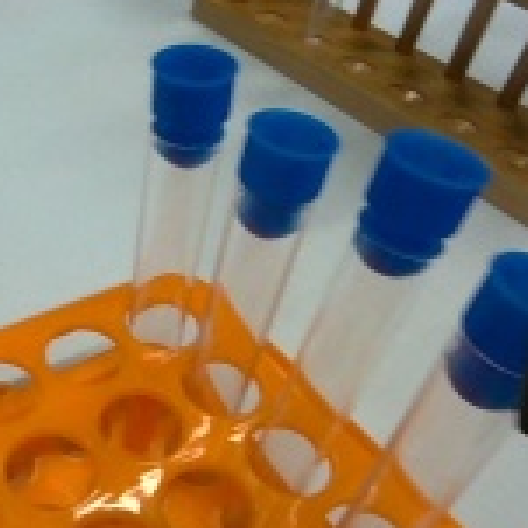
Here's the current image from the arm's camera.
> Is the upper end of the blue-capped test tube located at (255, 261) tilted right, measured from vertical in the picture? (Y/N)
Y
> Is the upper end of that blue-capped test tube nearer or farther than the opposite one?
nearer
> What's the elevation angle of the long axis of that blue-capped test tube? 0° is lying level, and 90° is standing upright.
89°
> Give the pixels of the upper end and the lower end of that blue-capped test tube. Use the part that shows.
(300, 113) and (210, 405)
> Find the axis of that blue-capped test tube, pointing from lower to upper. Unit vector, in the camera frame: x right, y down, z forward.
(0.23, -0.73, -0.65)
